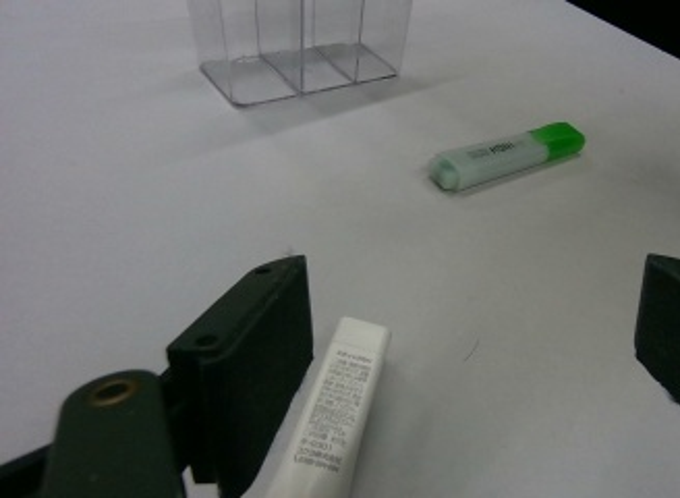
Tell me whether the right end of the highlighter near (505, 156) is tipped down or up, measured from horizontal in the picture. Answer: Up
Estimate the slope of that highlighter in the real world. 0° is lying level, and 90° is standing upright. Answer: 0 degrees
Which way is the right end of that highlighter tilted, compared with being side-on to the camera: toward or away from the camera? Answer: Away
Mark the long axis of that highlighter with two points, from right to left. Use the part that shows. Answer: (583, 132) and (431, 179)
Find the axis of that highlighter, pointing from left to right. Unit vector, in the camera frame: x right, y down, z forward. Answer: [0.87, -0.33, 0.36]
